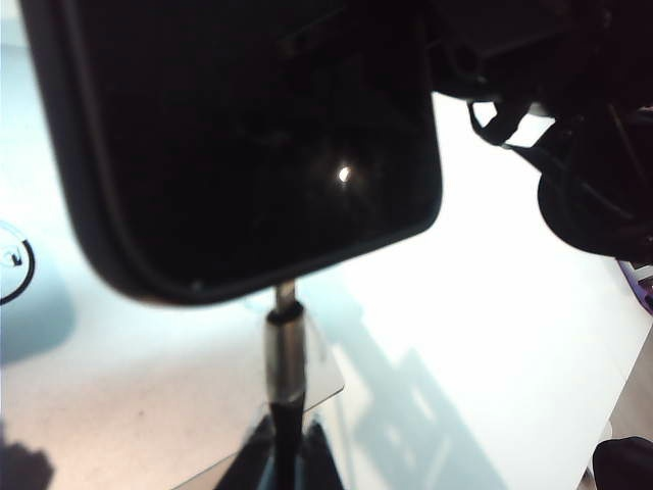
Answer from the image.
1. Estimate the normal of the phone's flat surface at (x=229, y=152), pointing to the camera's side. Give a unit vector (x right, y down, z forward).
(0.74, -0.11, -0.66)
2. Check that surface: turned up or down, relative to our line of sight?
Up
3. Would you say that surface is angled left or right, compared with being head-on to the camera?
Right
